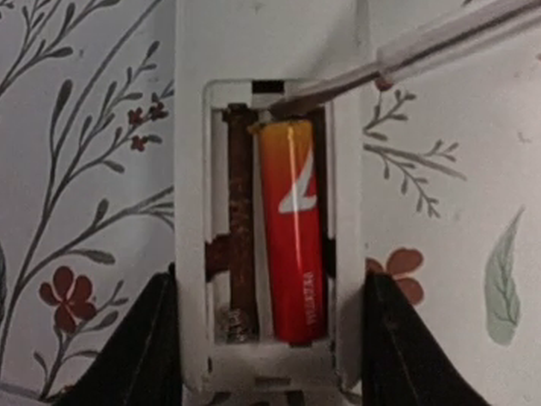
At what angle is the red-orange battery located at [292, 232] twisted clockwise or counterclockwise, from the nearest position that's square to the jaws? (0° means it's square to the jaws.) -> Counterclockwise by 4°
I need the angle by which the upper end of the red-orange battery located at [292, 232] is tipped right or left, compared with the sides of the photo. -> Left by 4°
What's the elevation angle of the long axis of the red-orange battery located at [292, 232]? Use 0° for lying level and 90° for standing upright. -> 6°
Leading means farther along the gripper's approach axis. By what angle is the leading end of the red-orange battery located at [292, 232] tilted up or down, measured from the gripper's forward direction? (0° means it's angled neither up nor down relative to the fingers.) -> Up by 55°
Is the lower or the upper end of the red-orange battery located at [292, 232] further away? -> Lower
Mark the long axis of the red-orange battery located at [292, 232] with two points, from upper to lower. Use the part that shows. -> [284, 121] and [299, 343]
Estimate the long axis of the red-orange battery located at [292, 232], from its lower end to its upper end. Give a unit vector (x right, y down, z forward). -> (-0.06, -0.99, -0.16)
